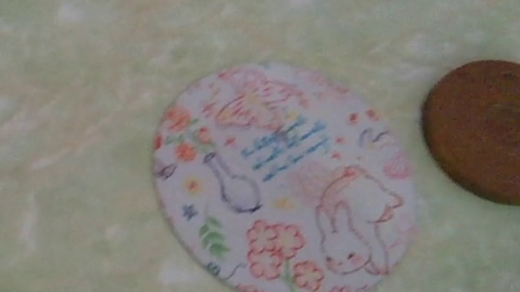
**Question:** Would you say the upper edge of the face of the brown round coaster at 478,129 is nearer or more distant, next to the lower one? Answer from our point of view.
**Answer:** more distant

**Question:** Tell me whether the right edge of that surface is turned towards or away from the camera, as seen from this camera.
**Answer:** away

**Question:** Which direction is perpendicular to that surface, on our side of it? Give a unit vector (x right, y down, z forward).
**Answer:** [0.28, -0.44, -0.85]

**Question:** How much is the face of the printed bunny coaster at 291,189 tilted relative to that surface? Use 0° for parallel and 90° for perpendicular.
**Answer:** 2 deg

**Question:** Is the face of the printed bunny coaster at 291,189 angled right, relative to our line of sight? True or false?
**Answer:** true

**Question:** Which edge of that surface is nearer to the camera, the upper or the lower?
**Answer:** lower

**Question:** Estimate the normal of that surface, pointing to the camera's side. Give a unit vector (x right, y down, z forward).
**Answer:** [0.25, -0.46, -0.85]

